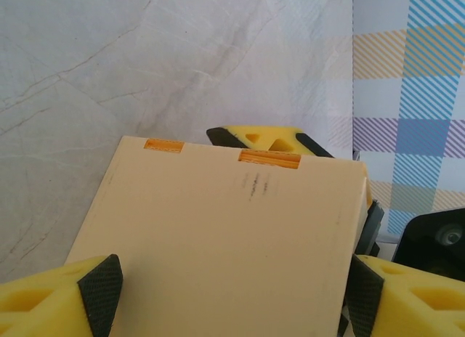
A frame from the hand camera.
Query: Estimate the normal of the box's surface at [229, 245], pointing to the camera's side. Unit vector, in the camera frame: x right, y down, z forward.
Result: (-0.31, -0.31, -0.90)
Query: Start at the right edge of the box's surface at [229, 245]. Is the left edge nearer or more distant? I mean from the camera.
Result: more distant
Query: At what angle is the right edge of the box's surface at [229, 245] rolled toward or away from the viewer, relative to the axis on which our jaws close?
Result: 19° toward
